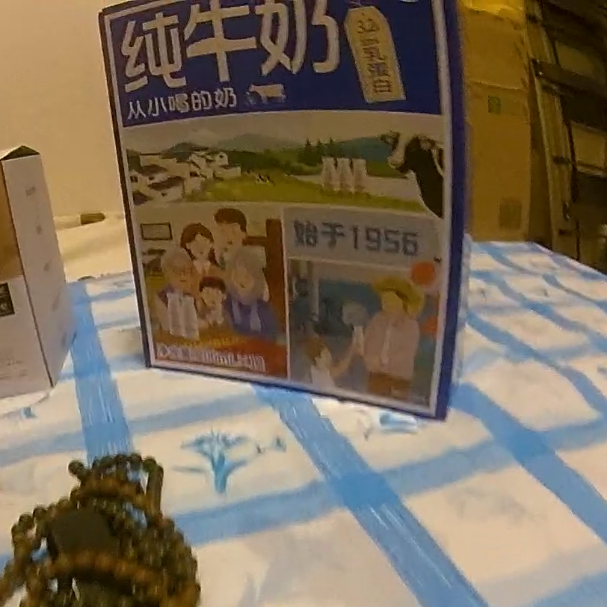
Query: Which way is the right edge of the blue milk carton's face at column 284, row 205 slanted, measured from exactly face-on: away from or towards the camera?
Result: Towards.
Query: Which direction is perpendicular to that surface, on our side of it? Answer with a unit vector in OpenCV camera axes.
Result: x=-0.35, y=0.27, z=-0.90
